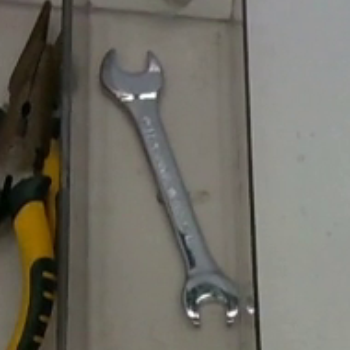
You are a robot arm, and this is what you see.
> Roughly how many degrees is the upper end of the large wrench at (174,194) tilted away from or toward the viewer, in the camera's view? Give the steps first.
Ends: upper (123,46); lower (220,326)
Axis, lower to upper (right, down, forward): [-0.28, -0.86, 0.43]
Result: 25° away.
